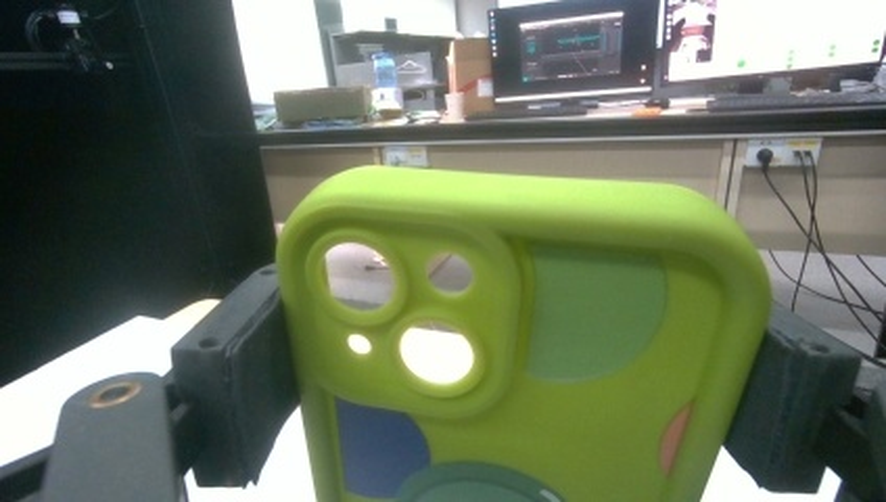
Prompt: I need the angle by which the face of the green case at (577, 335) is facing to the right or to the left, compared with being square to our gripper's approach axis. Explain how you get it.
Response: Normal (right, down, forward): [-0.16, 0.33, -0.93]
Fingers: [0.00, -0.29, 0.96]
Result: to the left by 9 degrees

